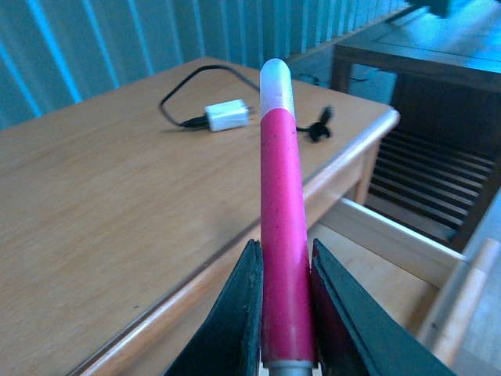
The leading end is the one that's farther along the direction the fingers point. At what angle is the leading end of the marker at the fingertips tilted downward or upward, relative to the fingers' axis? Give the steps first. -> Ends: upper 274,58; lower 290,375
Axis, lower to upper (right, down, forward): (0.02, -0.76, 0.65)
Fingers: (0.00, -0.49, 0.87)
Result: 20 degrees up.
